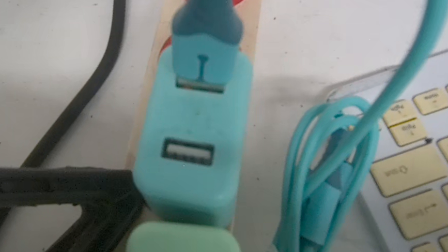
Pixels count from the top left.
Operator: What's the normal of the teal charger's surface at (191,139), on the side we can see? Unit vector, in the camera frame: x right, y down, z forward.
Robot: [0.15, -0.31, -0.94]
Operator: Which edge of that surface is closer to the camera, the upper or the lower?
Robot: Lower.
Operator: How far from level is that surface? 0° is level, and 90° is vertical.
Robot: 8 deg.
